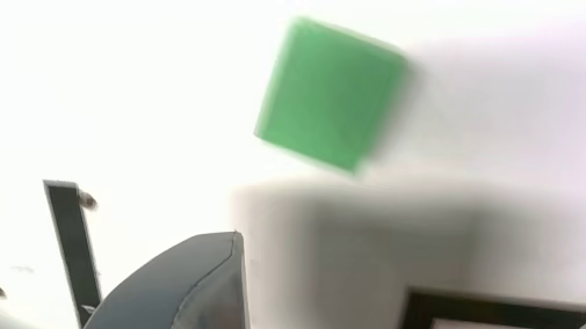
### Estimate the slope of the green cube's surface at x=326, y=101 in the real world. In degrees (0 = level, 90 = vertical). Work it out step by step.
Normal (right, down, forward): (-0.08, 0.29, -0.95)
Up: (-0.09, 0.31, -0.95)
Result: 1 degree

